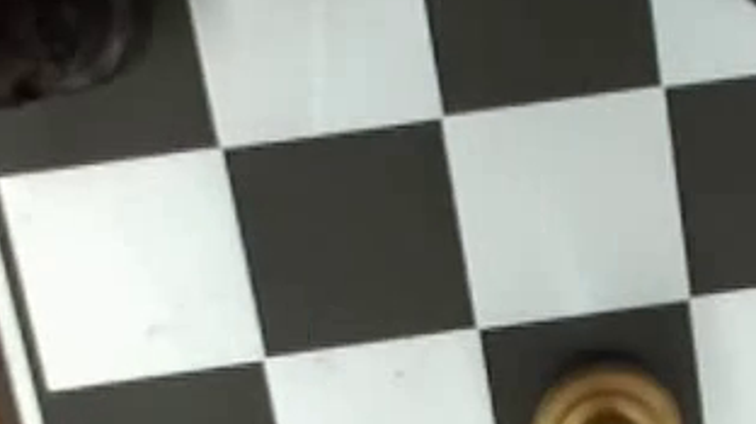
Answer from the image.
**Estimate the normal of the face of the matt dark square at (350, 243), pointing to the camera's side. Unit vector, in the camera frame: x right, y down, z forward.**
(-0.09, 0.22, -0.97)

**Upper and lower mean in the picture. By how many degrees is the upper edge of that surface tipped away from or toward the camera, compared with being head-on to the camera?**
14 degrees toward the camera

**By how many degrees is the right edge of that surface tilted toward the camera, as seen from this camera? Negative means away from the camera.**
6

